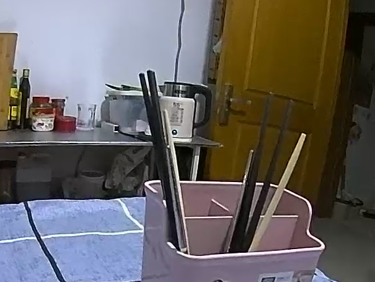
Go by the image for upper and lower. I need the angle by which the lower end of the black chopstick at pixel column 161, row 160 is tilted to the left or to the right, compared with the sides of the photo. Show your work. Ends: lower column 176, row 249; upper column 145, row 72
Result: To the right by 10 degrees.
